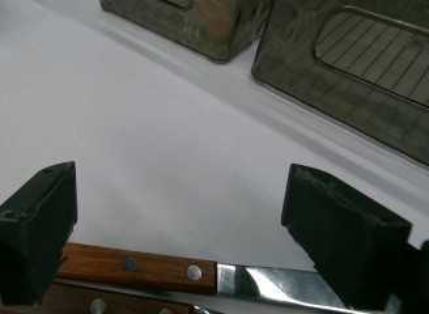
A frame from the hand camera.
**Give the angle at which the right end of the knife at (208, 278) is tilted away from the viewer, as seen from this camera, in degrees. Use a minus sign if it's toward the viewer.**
13

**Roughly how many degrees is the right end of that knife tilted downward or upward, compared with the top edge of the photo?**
7° downward.

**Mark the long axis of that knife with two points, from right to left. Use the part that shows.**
(398, 302) and (59, 259)

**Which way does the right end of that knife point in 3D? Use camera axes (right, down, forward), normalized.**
x=0.98, y=0.10, z=0.16

